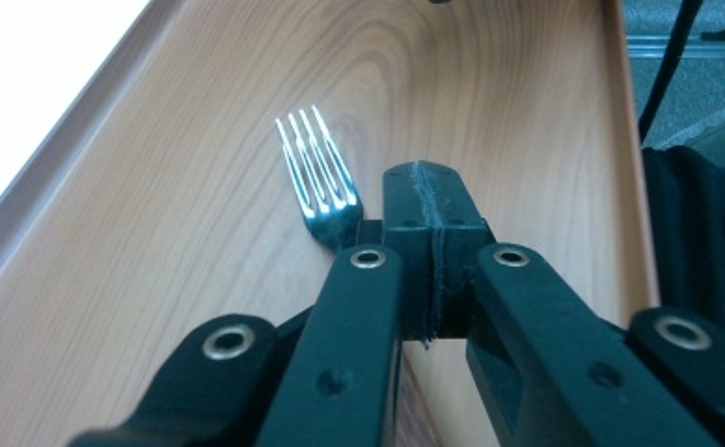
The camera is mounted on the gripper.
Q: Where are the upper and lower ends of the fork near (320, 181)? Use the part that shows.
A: (292, 112) and (347, 247)
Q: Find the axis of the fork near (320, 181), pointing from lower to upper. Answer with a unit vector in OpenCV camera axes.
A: [-0.32, -0.70, 0.64]
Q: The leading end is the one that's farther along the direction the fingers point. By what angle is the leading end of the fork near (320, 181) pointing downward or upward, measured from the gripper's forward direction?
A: 31 degrees upward.
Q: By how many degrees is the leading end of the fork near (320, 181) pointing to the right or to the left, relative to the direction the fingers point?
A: 25 degrees to the left.
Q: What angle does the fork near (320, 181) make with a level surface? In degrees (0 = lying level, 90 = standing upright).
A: 9 degrees.
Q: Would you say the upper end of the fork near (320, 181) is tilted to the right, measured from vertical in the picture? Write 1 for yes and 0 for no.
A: 0
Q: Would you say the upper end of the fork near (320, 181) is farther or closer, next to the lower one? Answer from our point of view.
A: Farther.
